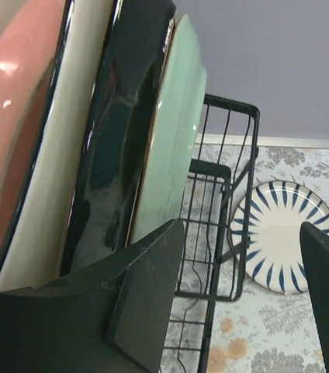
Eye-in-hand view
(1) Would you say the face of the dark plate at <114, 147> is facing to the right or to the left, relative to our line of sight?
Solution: to the right
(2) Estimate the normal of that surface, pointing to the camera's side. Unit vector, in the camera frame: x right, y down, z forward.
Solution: (0.74, 0.17, -0.65)
